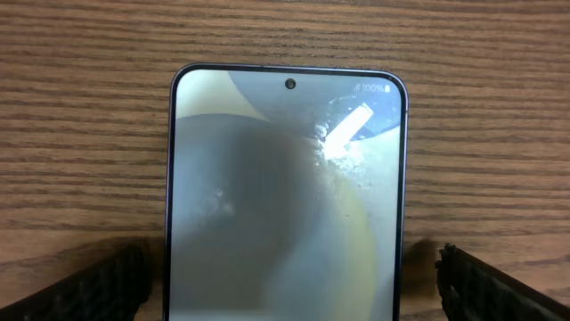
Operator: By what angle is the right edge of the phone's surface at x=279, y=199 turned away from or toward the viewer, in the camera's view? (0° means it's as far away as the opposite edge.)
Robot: Away by 1°
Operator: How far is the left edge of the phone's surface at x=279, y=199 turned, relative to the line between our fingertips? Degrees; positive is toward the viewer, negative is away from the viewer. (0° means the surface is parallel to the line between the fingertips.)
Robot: 3
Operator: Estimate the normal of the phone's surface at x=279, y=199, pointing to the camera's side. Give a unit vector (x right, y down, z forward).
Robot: [0.04, 0.02, -1.00]
